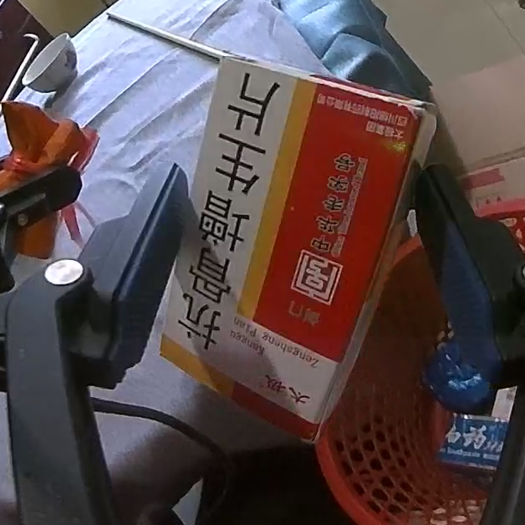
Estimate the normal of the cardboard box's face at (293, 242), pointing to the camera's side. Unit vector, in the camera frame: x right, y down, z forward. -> x=-0.50, y=0.25, z=-0.83
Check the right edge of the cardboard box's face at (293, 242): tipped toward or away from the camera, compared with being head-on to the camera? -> Toward.
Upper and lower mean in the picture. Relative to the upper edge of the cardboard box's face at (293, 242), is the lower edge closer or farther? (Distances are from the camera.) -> Farther.
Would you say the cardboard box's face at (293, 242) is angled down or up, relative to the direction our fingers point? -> Up.
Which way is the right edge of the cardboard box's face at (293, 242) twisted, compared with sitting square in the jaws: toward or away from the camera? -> Toward.
